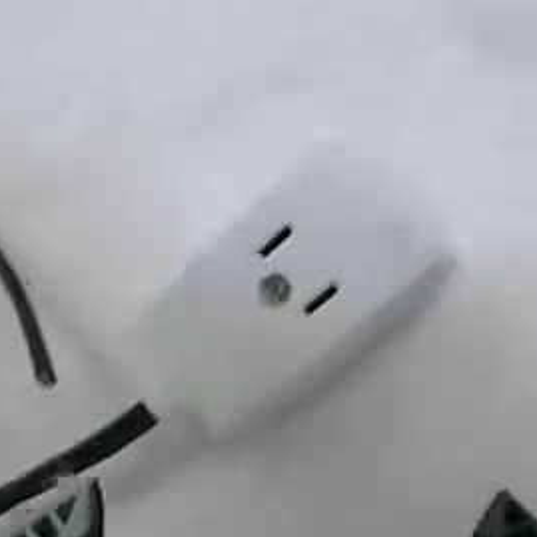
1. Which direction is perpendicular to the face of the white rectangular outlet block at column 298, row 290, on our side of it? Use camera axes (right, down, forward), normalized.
[-0.16, -0.01, -0.99]
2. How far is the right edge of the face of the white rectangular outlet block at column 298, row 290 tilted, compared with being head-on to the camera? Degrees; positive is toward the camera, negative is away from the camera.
7
